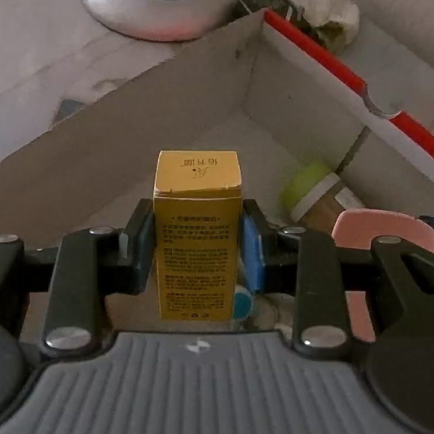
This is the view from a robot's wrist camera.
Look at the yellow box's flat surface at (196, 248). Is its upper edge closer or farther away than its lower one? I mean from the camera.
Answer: closer
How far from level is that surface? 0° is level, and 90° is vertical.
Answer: 52°
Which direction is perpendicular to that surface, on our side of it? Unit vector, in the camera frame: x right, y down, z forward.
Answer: x=0.03, y=0.47, z=-0.88
